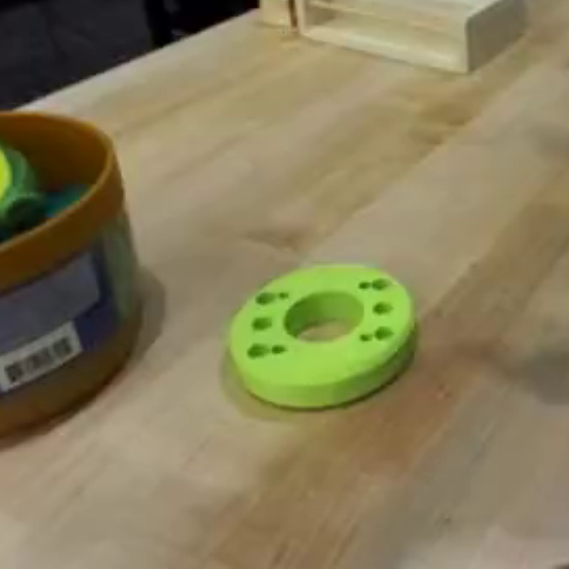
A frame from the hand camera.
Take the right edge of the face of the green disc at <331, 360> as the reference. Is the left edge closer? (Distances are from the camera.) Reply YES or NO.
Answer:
NO
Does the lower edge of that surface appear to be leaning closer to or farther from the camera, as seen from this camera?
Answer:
closer to the camera
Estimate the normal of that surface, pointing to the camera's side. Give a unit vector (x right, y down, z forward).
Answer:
[-0.17, -0.77, -0.61]
